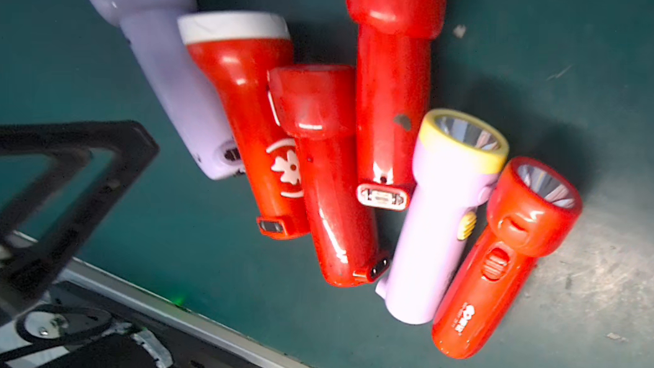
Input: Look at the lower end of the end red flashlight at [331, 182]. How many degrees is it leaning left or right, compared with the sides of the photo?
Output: Right by 12°.
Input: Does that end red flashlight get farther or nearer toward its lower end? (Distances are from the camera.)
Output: Farther.
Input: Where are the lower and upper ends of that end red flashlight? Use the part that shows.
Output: [353, 286] and [307, 65]
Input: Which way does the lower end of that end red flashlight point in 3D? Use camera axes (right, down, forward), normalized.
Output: x=0.16, y=0.95, z=0.28
